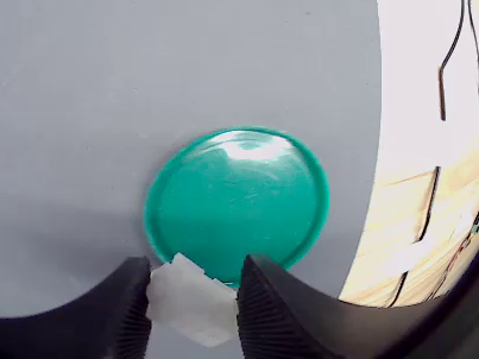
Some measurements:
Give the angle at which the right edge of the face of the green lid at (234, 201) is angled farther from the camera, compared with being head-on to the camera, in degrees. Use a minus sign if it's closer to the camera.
8
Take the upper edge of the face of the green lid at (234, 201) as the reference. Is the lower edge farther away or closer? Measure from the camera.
Farther away.
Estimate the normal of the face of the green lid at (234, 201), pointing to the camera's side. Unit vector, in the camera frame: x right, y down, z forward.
x=0.14, y=0.25, z=-0.96
